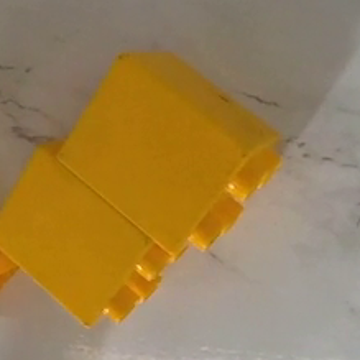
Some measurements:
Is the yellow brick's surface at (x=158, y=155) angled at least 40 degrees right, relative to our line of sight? No.
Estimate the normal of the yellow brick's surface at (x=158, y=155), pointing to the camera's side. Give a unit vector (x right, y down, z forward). (-0.34, 0.16, -0.93)
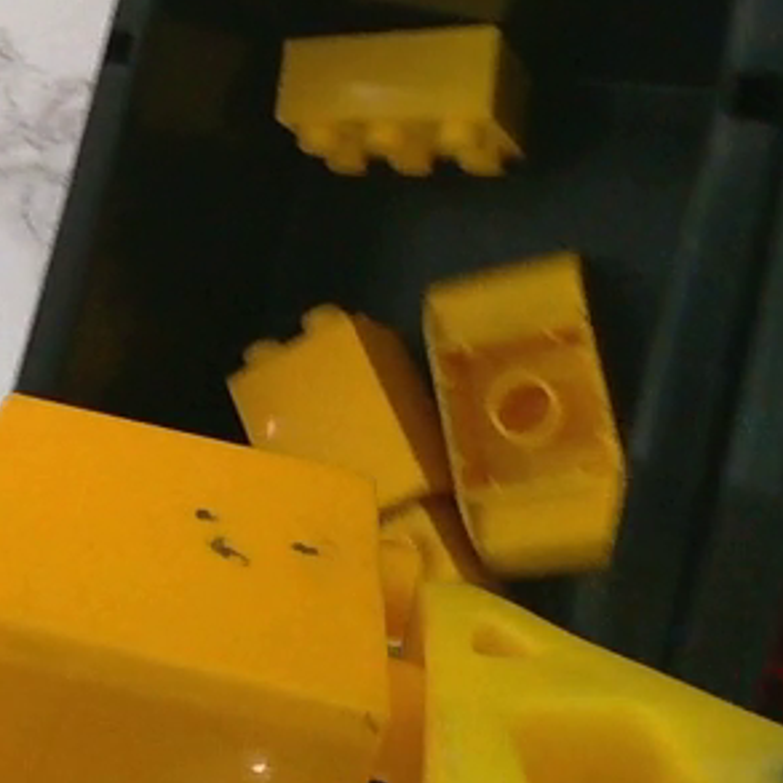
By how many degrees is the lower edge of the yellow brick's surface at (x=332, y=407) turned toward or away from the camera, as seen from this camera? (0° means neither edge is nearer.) 4 degrees toward.
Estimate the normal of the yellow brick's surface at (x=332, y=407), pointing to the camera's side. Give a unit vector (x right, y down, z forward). (-0.35, -0.08, -0.93)
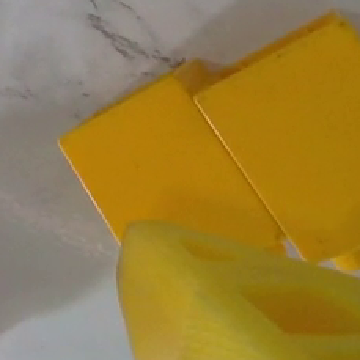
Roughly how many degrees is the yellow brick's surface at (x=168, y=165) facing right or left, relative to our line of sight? 11 degrees left.
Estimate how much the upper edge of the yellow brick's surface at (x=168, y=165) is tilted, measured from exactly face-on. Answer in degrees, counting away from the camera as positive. -15
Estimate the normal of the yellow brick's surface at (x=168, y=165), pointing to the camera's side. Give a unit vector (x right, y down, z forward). (-0.17, 0.27, -0.95)
